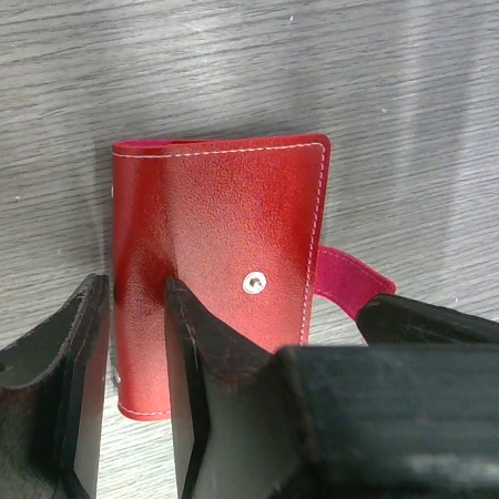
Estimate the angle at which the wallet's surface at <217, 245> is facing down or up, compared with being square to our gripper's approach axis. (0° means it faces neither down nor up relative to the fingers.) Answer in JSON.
{"direction": "up", "degrees": 29}
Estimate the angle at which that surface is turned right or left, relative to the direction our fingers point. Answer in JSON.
{"direction": "right", "degrees": 12}
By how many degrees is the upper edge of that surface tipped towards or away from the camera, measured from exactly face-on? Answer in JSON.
{"direction": "towards", "degrees": 24}
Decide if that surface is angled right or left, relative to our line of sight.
right
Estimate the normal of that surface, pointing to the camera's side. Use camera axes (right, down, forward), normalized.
x=0.40, y=0.38, z=-0.83
